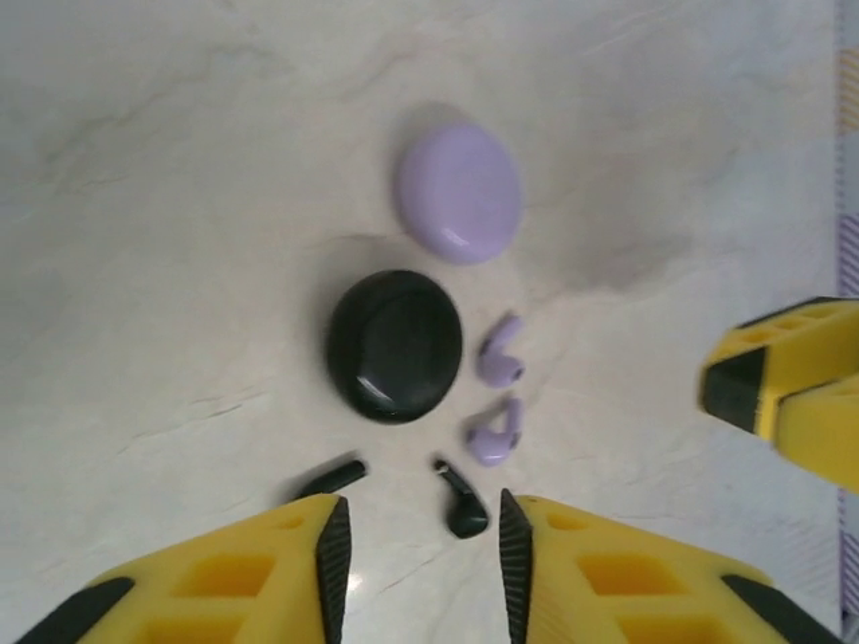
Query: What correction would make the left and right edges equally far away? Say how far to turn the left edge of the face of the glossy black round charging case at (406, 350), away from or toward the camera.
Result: turn it away from the camera by 37°
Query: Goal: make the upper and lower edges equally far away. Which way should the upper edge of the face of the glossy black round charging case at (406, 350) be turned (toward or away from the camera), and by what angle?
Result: turn it away from the camera by 6°
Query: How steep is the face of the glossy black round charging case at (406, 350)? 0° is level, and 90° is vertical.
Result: 2°
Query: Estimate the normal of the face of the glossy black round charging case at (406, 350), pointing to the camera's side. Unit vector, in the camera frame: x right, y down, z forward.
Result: (0.63, 0.03, -0.77)
